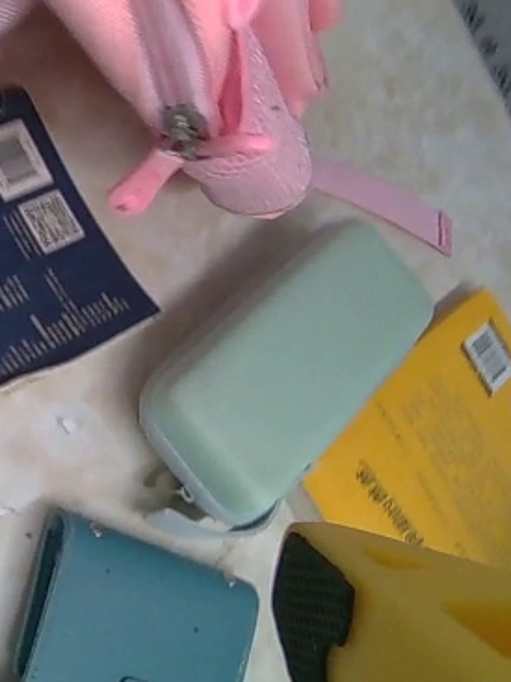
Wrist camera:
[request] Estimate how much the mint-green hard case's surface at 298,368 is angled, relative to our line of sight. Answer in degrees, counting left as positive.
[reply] -41
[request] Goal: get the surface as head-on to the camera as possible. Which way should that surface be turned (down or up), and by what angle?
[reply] Turn it 14° down.
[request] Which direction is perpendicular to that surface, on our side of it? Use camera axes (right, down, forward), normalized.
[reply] x=0.61, y=-0.22, z=-0.76
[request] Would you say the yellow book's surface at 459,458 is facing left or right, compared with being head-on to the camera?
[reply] Right.
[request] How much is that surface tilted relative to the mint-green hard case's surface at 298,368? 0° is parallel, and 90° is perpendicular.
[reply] 3°.
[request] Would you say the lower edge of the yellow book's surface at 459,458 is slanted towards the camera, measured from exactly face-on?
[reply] Yes.
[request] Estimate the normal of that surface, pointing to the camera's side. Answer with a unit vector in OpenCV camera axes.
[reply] x=0.65, y=-0.23, z=-0.72
